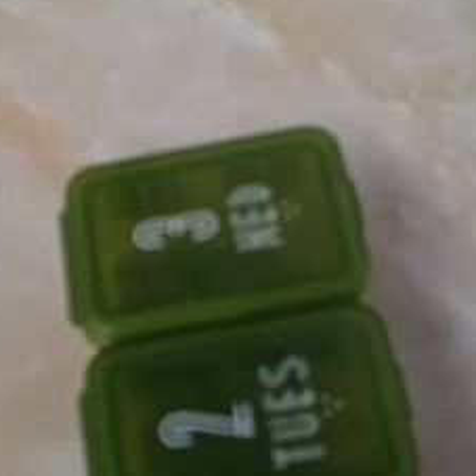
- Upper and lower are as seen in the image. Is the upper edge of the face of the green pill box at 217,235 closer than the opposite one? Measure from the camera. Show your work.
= Normal (right, down, forward): [-0.10, -0.52, -0.85]
Result: no
